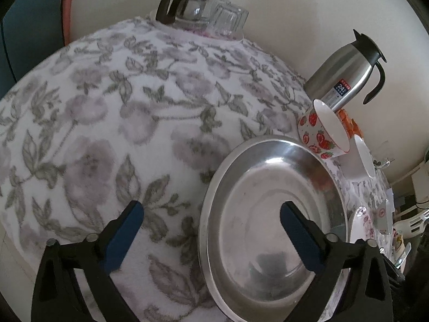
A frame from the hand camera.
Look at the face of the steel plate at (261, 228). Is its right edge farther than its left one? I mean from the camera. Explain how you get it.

Normal (right, down, forward): [0.36, -0.41, -0.84]
Result: Yes.

